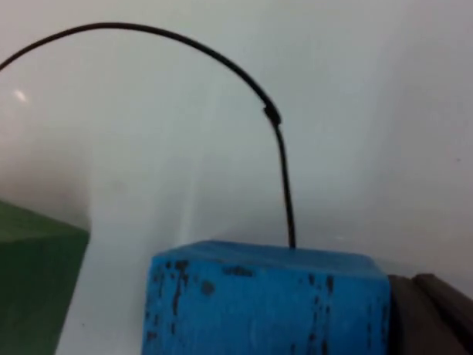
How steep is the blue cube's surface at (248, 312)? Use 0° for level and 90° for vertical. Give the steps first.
Normal (right, down, forward): [-0.14, -0.16, -0.98]
Up: [-0.16, -0.11, -0.98]
Result: 3°.
